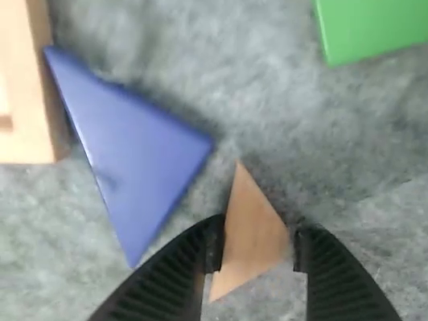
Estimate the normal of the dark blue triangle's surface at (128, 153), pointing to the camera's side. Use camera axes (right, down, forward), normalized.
[-0.09, 0.34, -0.94]

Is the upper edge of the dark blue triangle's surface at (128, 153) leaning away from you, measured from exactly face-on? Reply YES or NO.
NO

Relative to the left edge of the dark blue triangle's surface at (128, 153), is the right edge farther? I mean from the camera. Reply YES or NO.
NO

